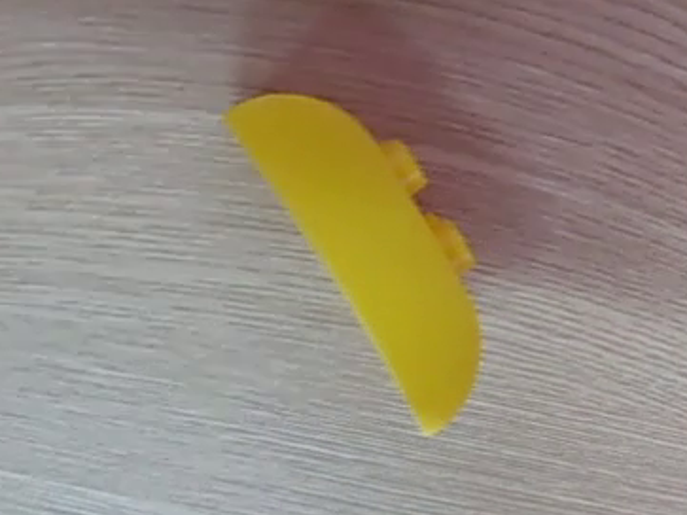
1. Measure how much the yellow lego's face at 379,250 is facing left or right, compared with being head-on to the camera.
6° right.
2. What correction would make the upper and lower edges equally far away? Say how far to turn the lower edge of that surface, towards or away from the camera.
Turn it 6° towards the camera.
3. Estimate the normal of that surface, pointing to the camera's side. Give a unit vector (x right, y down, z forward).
[0.06, 0.12, -0.99]
